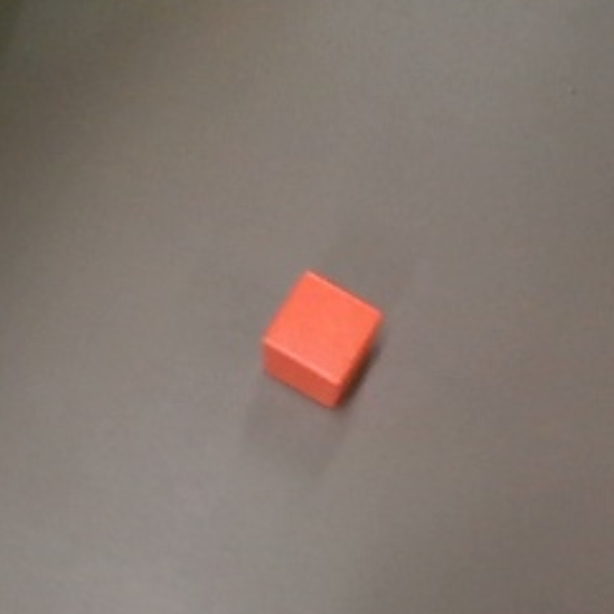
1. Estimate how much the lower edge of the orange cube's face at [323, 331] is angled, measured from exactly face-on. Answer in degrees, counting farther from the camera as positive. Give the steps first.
Normal (right, down, forward): x=0.07, y=-0.38, z=-0.92
Result: -21
